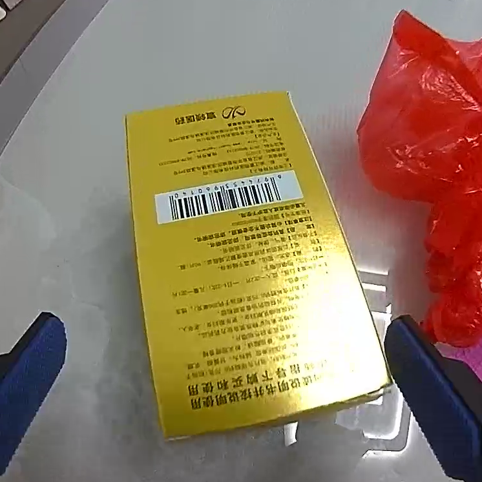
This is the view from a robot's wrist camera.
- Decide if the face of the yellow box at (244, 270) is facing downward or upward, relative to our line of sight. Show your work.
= Normal (right, down, forward): x=0.01, y=-0.43, z=-0.90
Result: Up
